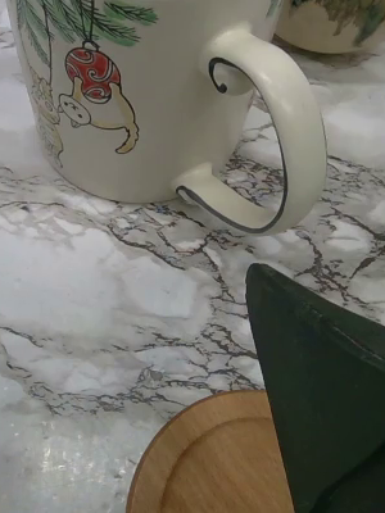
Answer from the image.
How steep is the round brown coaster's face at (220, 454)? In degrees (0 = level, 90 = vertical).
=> 3 degrees.
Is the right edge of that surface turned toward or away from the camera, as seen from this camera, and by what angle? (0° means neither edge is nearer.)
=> 11 degrees away.
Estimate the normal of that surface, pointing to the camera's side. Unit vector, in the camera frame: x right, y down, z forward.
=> [0.13, -0.40, -0.91]
